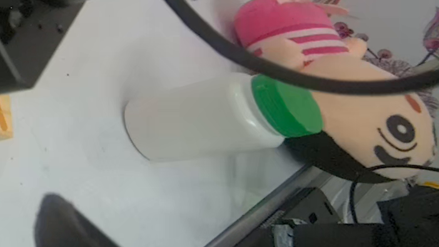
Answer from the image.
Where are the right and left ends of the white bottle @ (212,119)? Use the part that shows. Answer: (314,100) and (128,135)
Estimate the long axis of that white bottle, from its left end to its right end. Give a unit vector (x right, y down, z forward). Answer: [0.86, -0.28, -0.42]
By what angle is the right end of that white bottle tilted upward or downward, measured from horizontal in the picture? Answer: 11° upward.
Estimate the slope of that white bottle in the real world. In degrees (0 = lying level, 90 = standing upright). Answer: 89°.
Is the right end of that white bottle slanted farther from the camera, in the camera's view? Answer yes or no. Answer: No.
